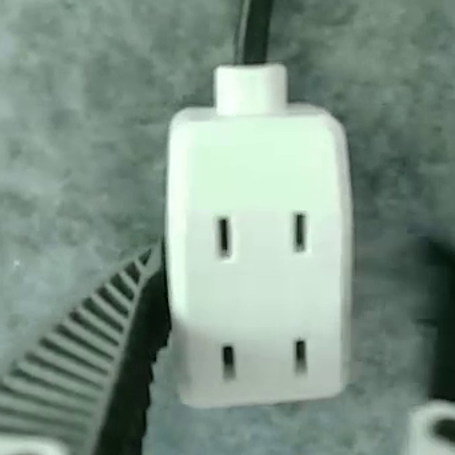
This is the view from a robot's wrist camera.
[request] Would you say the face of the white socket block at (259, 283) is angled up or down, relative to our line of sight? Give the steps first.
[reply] Normal (right, down, forward): [0.02, 0.32, -0.95]
Result: Down.
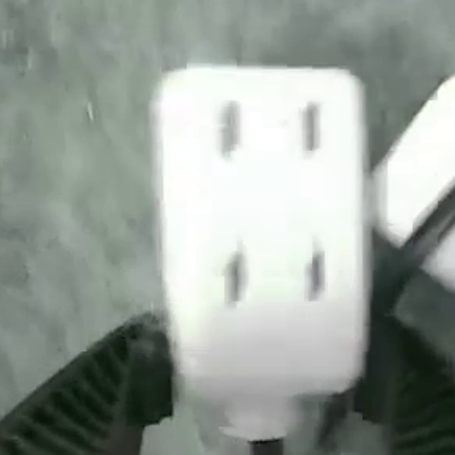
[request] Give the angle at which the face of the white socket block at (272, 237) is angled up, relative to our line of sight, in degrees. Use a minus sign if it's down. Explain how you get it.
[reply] Normal (right, down, forward): [-0.10, 0.05, -0.99]
Result: -4
